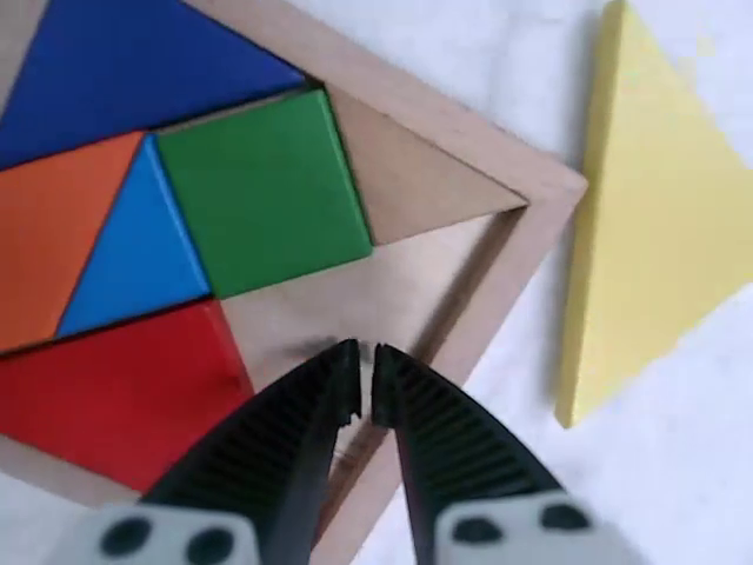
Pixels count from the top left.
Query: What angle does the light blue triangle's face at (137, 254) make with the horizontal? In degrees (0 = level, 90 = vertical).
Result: 3 deg.
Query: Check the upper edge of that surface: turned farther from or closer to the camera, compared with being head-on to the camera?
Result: Closer to the camera.
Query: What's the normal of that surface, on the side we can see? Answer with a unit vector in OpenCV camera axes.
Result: (-0.01, 0.22, -0.97)
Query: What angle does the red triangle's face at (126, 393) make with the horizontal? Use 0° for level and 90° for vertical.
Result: 3 deg.
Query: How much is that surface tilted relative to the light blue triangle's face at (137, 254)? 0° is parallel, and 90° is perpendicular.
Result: 3 deg.
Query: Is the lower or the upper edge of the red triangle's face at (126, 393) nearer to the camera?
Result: The upper edge.
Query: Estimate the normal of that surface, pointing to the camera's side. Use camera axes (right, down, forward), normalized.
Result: (0.02, 0.26, -0.97)
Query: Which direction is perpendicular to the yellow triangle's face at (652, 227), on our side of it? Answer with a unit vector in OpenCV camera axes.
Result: (0.09, 0.20, -0.98)
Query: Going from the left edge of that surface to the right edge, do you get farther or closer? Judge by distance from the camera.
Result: Farther.
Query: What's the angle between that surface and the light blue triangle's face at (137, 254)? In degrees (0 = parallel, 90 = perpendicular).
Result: 6 deg.
